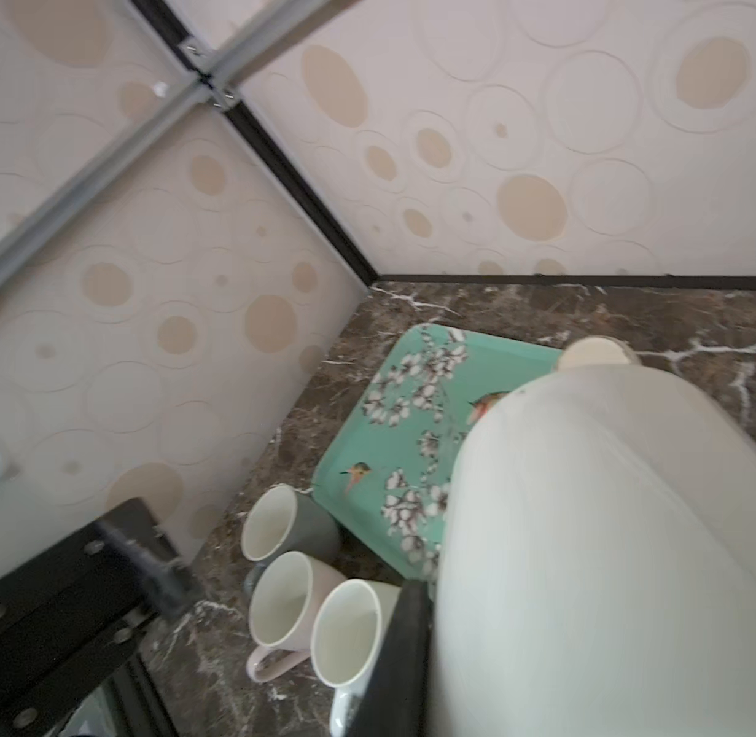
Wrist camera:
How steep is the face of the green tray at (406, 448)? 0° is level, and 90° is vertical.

0°

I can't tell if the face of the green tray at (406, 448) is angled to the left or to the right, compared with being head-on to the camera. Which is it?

left

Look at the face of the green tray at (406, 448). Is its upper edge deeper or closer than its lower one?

deeper

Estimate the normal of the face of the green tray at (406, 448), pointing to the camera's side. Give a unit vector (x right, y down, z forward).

[-0.58, -0.56, -0.59]

